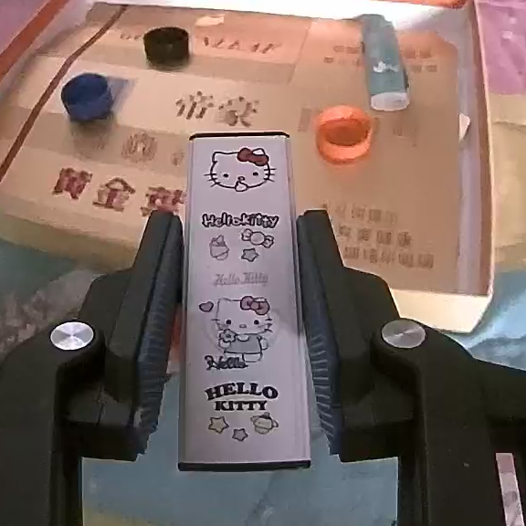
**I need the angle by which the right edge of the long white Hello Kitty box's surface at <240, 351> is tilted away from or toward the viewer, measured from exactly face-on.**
toward by 2°

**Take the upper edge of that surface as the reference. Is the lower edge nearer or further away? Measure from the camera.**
nearer

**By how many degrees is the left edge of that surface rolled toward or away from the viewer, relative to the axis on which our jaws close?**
away by 2°

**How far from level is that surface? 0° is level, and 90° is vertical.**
9°

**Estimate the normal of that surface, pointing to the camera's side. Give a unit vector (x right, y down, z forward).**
[-0.01, -0.40, -0.92]

